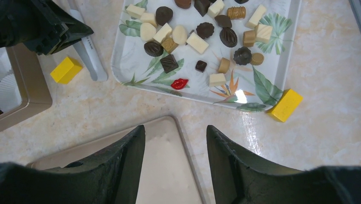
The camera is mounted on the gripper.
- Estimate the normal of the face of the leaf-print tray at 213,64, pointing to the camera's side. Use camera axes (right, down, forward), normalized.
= x=-0.14, y=-0.06, z=-0.99
